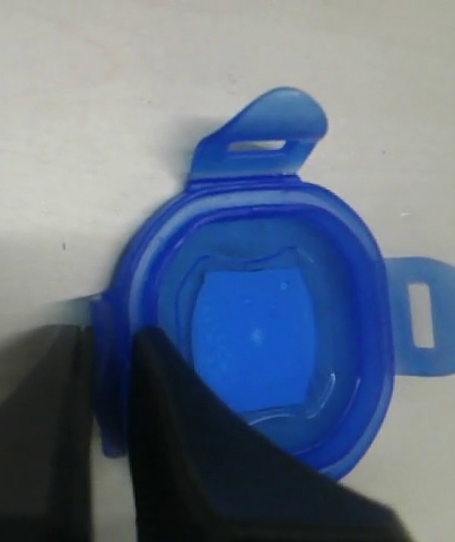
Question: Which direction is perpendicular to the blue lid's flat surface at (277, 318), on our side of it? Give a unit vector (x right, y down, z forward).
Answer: x=0.52, y=0.02, z=-0.85

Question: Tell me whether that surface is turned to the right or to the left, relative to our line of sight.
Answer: right

